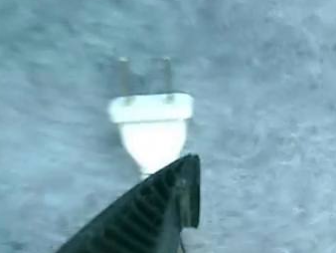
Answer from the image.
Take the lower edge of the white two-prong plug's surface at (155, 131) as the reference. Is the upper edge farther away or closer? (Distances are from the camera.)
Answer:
Closer
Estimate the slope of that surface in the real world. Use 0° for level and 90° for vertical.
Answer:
3°
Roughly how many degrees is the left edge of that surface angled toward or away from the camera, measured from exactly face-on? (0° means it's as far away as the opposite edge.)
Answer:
2° away from the camera
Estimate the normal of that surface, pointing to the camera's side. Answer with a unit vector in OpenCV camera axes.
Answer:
x=-0.01, y=0.31, z=-0.95
